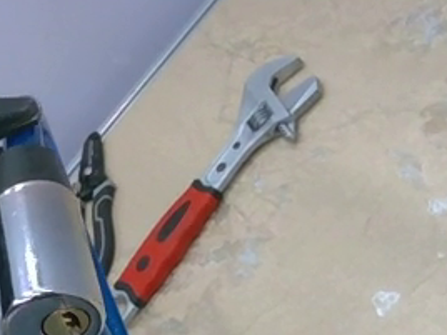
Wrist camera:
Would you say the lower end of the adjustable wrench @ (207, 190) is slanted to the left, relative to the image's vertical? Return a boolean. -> True
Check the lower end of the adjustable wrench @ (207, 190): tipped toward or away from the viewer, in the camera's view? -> Toward.
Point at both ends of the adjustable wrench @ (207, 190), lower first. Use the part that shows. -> (117, 312) and (302, 61)
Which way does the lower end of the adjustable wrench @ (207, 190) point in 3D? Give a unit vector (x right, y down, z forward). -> x=-0.57, y=0.79, z=-0.21
